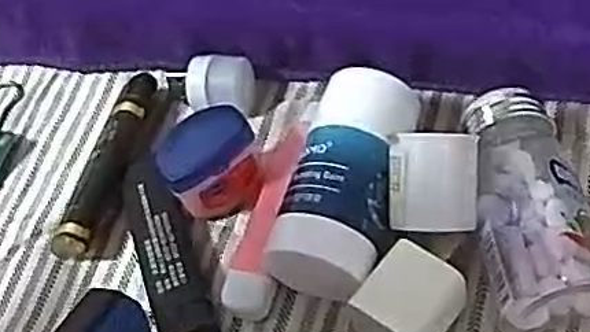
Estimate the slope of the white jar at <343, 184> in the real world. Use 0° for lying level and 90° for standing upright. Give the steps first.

Ends: upper <374, 69>; lower <314, 299>
Axis, lower to upper (right, down, forward): x=0.26, y=-0.86, z=0.45
Up: x=-0.22, y=-0.53, z=-0.82
Result: 2 degrees

